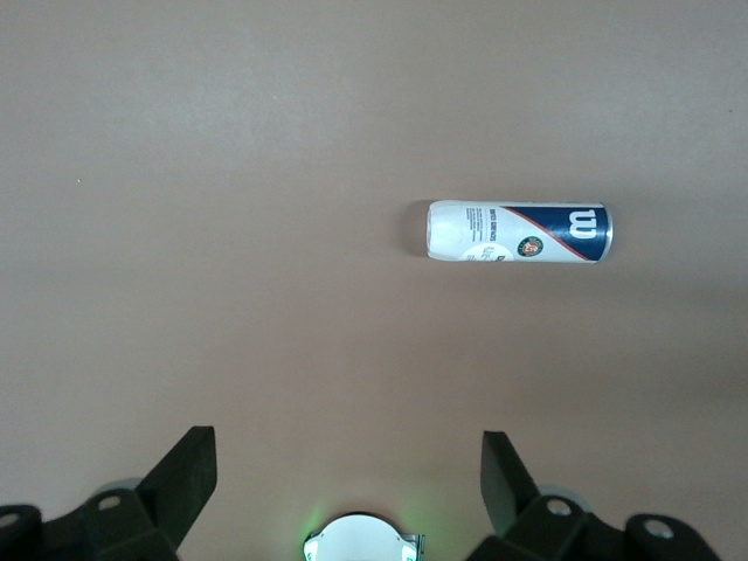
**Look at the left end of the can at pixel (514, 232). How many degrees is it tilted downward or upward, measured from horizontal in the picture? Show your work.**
Ends: left (426, 229); right (612, 237)
Result: 3 degrees upward

